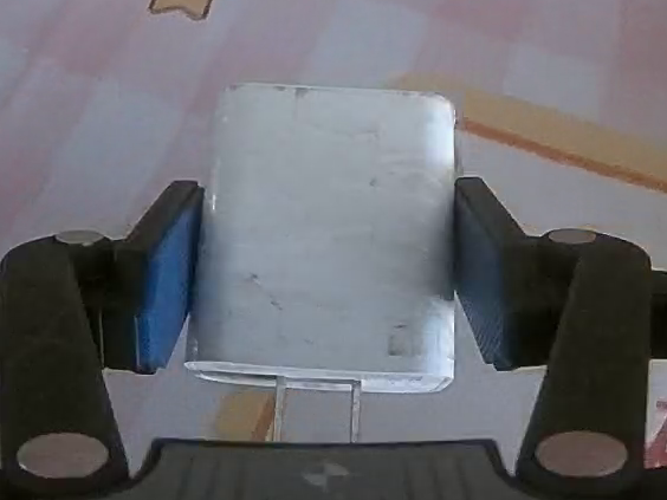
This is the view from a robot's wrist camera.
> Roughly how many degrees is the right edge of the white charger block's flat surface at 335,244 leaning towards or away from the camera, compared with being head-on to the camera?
Away from the camera by 3 deg
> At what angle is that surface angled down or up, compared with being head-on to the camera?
Up by 18 deg
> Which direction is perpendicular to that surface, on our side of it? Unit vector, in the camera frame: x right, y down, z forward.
[0.04, -0.30, -0.95]
